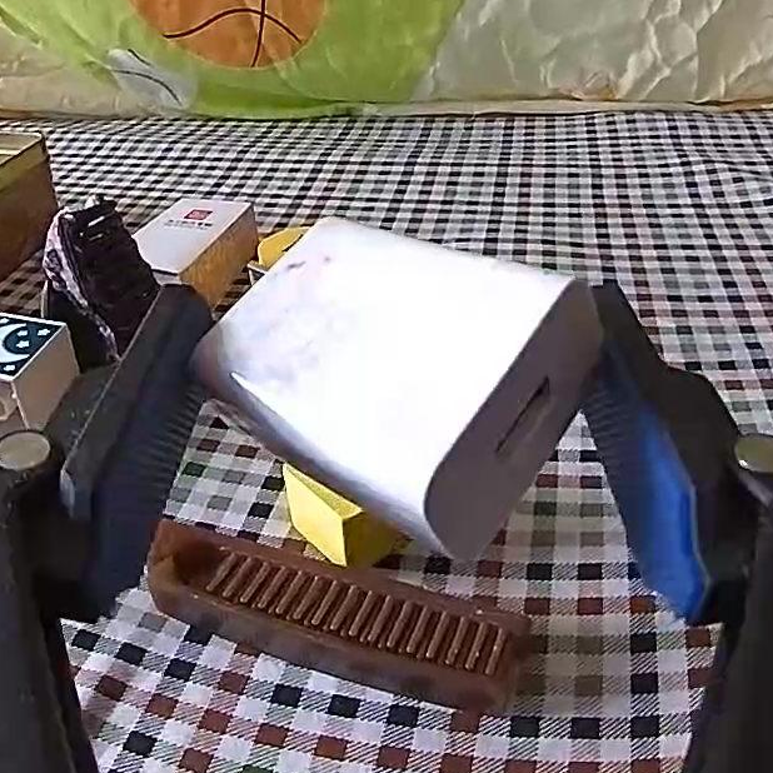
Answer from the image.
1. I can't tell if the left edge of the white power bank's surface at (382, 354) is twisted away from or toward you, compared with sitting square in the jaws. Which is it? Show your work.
Normal (right, down, forward): x=-0.37, y=-0.58, z=-0.73
Line between the fingertips: x=1.00, y=0.00, z=0.00
Result: away
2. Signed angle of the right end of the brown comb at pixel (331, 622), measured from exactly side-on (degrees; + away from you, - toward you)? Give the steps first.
Ends: right (520, 667); left (147, 555)
Axis, left to right (right, down, forward): x=0.93, y=0.18, z=-0.32
Result: -19
